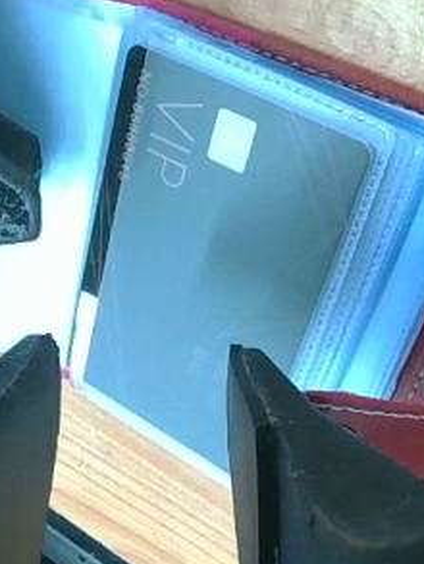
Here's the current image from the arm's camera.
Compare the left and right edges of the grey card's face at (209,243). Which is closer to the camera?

Right.

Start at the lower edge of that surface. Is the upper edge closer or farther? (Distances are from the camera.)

Closer.

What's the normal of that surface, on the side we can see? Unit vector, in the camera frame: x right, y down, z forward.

x=-0.49, y=0.36, z=-0.79

